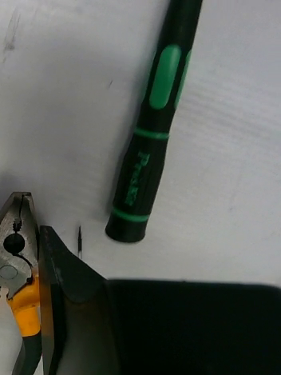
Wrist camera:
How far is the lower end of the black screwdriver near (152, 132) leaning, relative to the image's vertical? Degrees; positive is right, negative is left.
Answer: -15
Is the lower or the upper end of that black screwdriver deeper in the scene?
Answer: lower
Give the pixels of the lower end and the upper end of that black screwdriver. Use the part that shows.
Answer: (122, 242) and (188, 0)
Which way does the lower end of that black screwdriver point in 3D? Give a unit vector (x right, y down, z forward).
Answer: [-0.24, 0.92, 0.30]
